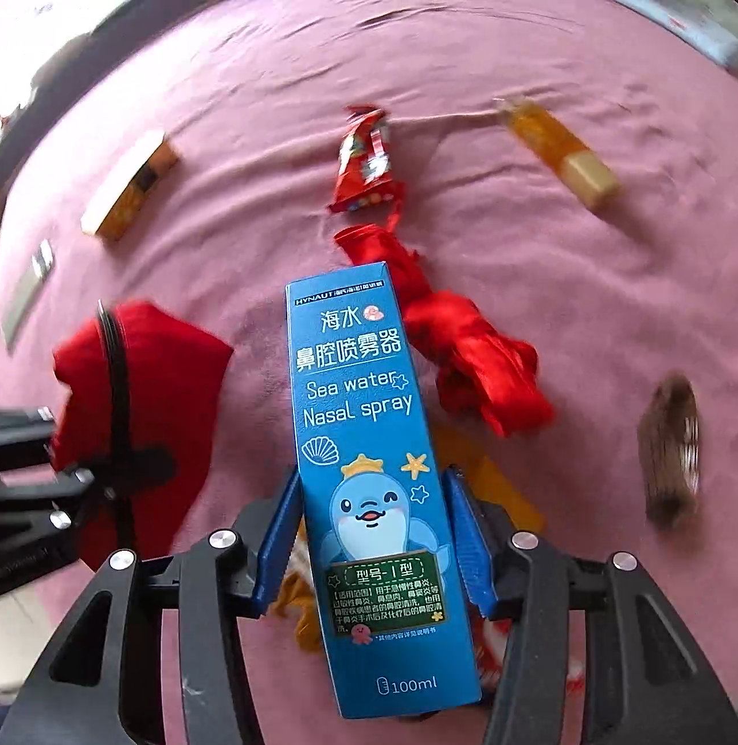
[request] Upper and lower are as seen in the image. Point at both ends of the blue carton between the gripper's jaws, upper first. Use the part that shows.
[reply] (341, 268) and (407, 716)
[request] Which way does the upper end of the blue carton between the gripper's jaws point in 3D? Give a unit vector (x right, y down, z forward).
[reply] (-0.14, -0.86, 0.49)
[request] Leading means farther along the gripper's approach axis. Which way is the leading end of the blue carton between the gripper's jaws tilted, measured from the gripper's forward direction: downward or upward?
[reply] up
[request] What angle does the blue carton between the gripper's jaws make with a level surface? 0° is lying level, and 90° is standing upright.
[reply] 14 deg
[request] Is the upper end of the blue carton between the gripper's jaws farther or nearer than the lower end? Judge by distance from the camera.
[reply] farther
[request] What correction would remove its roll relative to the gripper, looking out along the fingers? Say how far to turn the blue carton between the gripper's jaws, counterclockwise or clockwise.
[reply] turn it CW by 11 deg
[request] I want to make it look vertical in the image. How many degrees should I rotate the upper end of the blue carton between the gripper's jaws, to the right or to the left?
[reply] turn it right by 8 deg
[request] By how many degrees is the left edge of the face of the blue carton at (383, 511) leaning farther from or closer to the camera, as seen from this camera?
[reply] farther by 6 deg
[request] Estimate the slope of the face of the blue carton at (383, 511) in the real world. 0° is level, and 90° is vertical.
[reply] 15 deg
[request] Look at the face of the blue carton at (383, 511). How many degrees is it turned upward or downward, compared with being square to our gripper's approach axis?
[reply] up by 41 deg
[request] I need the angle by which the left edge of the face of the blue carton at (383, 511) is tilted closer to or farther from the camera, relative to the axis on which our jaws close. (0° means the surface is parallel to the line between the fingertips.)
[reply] farther by 8 deg
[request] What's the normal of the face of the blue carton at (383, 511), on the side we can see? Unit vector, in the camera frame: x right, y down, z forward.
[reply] (-0.15, -0.47, -0.87)
